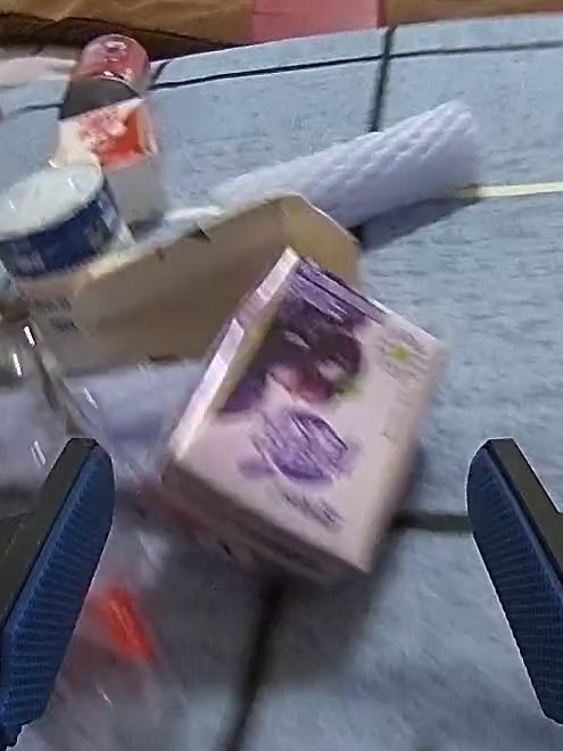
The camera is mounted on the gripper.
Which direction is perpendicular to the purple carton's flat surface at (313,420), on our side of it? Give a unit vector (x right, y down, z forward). [0.35, -0.42, -0.84]
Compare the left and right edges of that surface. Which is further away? Right.
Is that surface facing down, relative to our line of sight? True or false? False.
